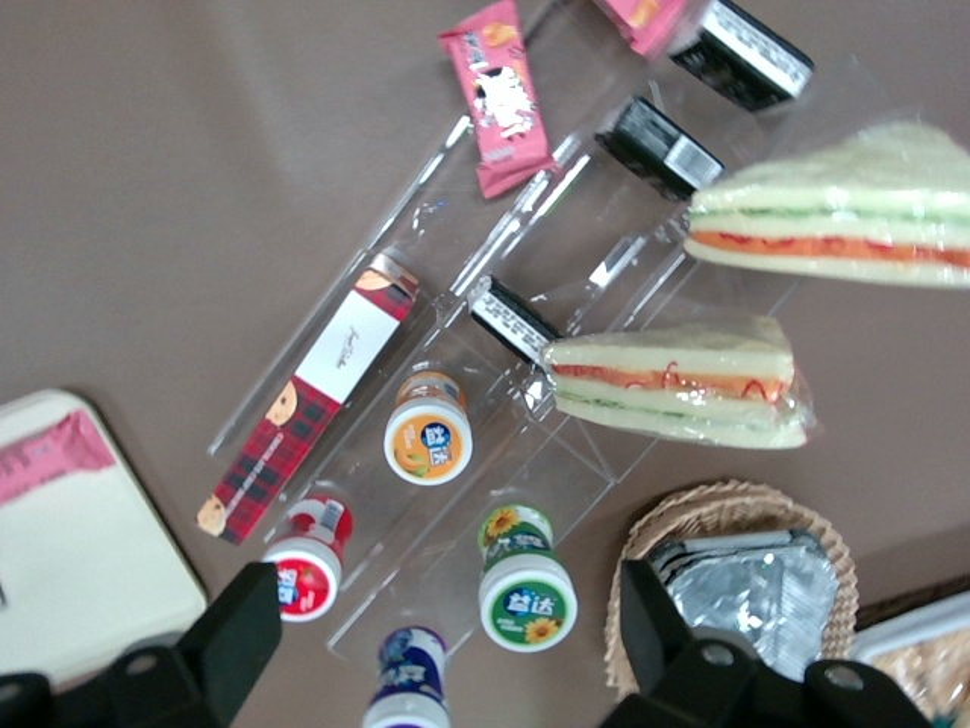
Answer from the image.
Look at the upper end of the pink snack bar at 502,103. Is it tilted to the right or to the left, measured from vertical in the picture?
Left.
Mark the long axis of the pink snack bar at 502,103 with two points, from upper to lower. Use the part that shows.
477,7 and 523,189
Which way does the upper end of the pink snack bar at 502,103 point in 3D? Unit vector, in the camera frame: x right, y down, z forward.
[-0.27, -0.92, -0.29]
